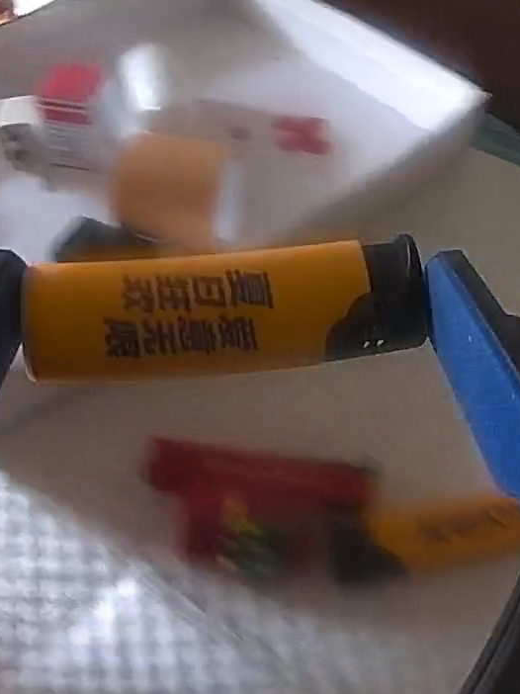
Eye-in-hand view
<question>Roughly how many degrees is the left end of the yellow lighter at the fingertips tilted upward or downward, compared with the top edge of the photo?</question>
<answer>4° down</answer>
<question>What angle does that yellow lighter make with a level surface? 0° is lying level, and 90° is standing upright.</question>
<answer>4°</answer>
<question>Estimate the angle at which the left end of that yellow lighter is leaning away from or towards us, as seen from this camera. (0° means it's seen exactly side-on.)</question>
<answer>5° towards</answer>
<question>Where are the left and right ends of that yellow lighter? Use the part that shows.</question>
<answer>[21, 322] and [425, 292]</answer>
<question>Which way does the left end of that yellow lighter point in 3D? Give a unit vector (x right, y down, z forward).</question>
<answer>x=-0.99, y=0.09, z=-0.14</answer>
